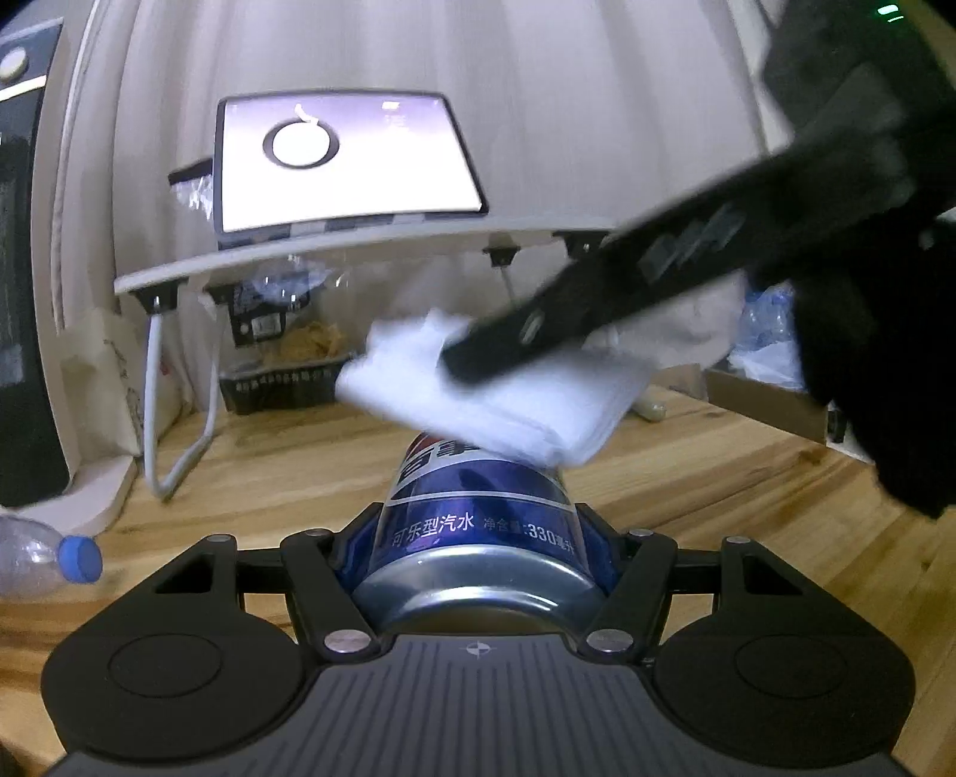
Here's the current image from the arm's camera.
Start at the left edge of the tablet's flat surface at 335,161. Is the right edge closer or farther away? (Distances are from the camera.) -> Farther away
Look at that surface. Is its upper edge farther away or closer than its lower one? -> Farther away
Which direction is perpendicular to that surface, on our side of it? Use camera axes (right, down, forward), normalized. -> x=0.40, y=-0.25, z=-0.88
